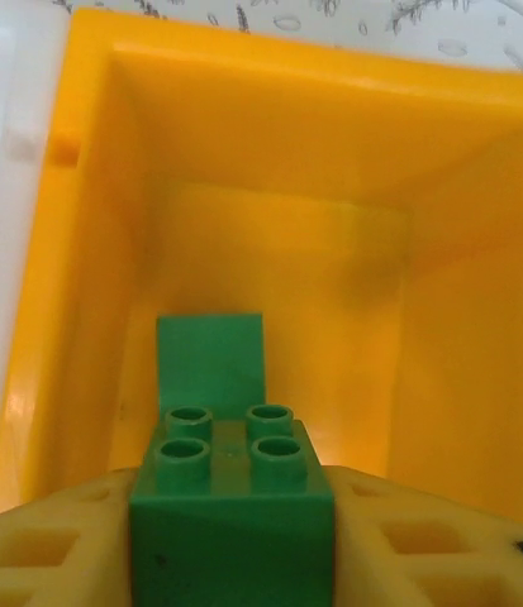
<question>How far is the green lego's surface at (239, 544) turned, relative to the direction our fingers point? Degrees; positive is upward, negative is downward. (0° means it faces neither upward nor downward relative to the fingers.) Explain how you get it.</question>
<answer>Normal (right, down, forward): (0.07, 0.10, -0.99)
Fingers: (-0.08, -0.42, 0.90)
Result: 20</answer>
